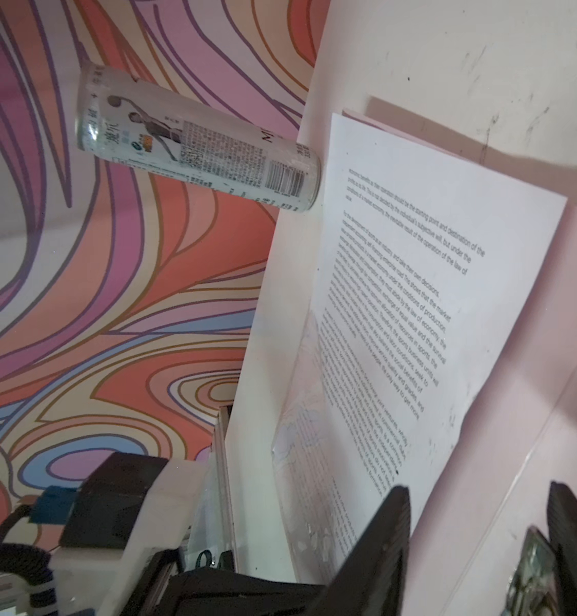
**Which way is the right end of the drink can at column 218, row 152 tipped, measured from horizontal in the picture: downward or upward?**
Down.

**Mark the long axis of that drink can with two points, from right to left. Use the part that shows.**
column 318, row 186 and column 77, row 105

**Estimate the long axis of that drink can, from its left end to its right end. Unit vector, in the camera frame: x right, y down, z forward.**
(0.96, 0.11, 0.25)

